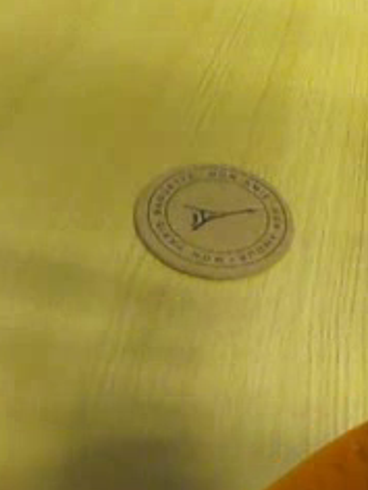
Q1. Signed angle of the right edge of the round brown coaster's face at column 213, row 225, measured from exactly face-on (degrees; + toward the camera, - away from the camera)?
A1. -7

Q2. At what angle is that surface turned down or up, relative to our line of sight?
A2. 40 deg up.

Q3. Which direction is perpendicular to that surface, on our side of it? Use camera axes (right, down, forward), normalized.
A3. x=0.05, y=-0.61, z=-0.79

